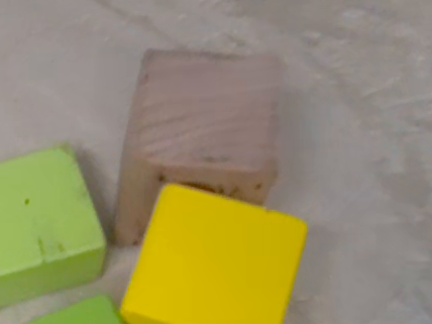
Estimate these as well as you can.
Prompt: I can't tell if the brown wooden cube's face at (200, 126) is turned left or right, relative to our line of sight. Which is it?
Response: right

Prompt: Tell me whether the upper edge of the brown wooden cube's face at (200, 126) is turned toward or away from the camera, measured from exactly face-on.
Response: away from the camera

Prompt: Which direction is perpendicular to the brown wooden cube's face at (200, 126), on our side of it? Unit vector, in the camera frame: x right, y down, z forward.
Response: (0.23, -0.62, -0.75)

